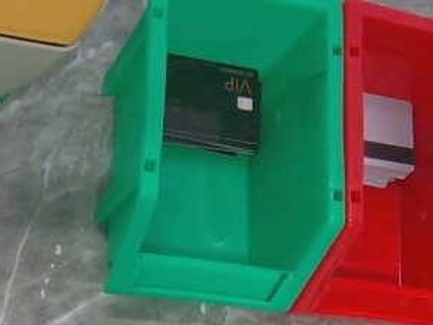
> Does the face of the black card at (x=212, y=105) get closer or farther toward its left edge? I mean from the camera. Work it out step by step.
Normal (right, down, forward): x=0.46, y=-0.35, z=-0.82
Result: closer
